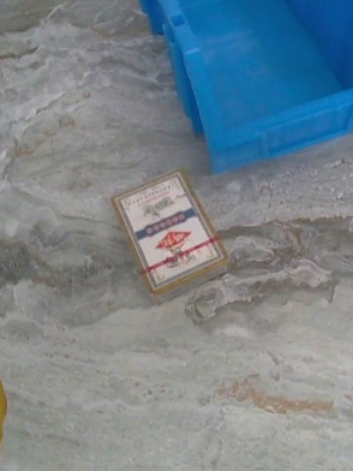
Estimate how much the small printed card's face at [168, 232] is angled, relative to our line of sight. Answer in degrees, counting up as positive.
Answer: 28
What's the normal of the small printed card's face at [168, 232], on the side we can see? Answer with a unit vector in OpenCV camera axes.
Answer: x=-0.16, y=-0.46, z=-0.87
